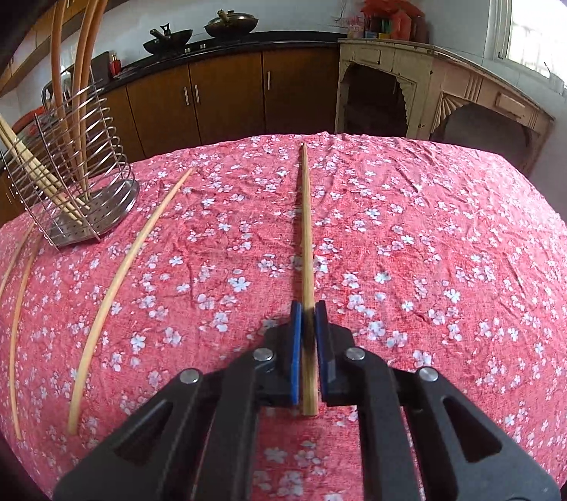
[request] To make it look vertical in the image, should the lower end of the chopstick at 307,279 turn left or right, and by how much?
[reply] turn it 1° left
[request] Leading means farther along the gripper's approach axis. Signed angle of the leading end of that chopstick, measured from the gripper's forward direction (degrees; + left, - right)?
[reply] 1
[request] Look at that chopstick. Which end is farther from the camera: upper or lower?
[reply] the upper end
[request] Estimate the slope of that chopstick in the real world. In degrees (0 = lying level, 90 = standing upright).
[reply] 1°
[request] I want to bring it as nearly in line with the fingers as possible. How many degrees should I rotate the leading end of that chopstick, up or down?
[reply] turn it 35° down
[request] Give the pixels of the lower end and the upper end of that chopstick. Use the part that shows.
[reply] 310,415 and 304,142
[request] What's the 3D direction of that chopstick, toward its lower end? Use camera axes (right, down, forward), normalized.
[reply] [-0.05, 0.76, -0.65]
